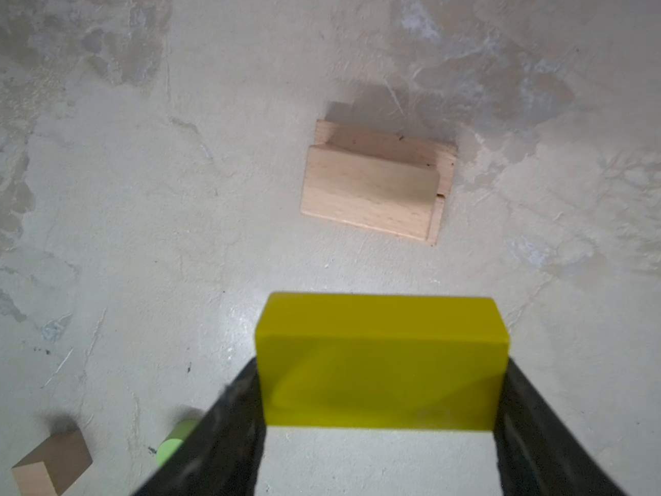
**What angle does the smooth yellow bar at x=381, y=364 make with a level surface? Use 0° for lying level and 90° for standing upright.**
5°

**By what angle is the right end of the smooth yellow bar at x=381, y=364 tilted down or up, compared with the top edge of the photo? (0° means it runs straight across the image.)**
1° down

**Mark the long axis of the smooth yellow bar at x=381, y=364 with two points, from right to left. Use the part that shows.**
x=512, y=365 and x=251, y=362

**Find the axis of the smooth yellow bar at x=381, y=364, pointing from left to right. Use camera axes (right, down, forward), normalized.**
[0.99, 0.02, -0.14]

